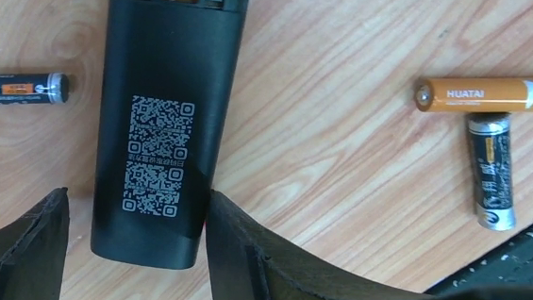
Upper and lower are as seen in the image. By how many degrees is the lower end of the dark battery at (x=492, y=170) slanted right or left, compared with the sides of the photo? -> Right by 3 deg
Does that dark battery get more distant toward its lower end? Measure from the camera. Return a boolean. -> True
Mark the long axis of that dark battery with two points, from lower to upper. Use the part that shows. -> (x=495, y=230) and (x=489, y=112)
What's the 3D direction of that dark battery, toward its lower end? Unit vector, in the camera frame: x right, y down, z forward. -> x=0.23, y=0.87, z=0.43
